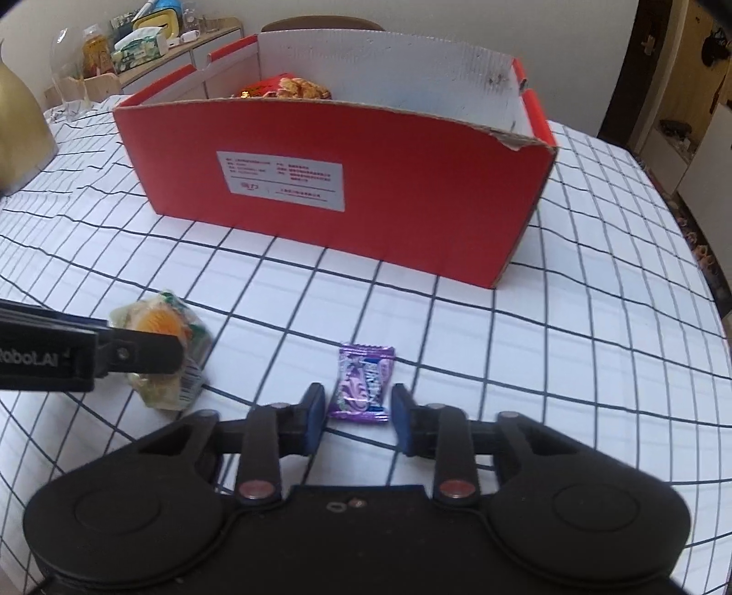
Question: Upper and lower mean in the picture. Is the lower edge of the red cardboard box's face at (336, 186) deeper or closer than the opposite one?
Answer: deeper

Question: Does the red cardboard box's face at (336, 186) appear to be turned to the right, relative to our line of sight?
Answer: no

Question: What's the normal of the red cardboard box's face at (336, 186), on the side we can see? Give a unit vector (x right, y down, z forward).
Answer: [-0.29, 0.81, -0.51]

